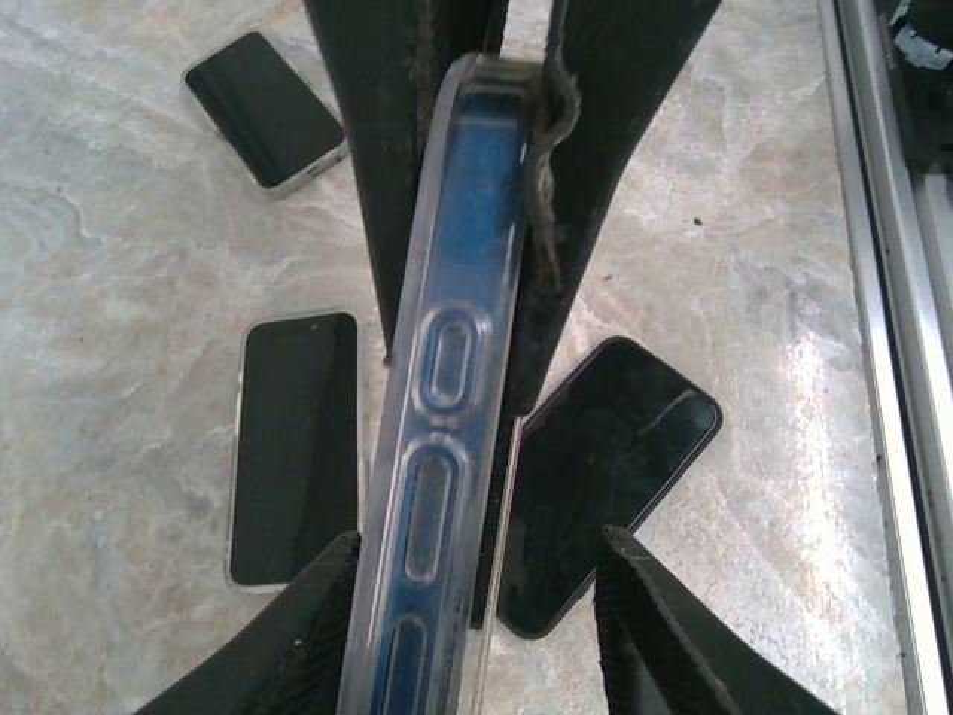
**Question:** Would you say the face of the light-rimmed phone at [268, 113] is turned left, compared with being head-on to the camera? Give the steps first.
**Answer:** Normal (right, down, forward): (-0.14, -0.36, -0.92)
Result: Yes.

